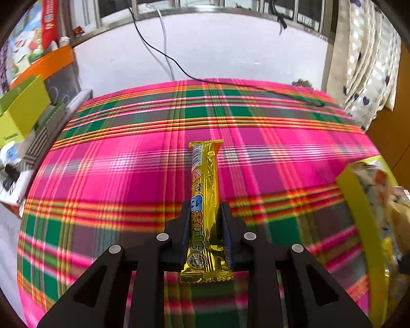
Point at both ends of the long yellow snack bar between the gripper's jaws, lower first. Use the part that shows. (x=206, y=282) and (x=203, y=140)
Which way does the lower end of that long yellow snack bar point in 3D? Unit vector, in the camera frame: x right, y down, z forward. (0.02, 0.82, -0.57)
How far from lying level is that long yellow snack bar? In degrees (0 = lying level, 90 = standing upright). 5°.
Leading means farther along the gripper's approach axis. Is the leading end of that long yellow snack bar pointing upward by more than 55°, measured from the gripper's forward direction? No.
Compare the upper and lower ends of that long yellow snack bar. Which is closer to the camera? Lower.
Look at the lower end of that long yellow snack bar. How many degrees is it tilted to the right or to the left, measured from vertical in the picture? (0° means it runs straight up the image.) Right by 1°.
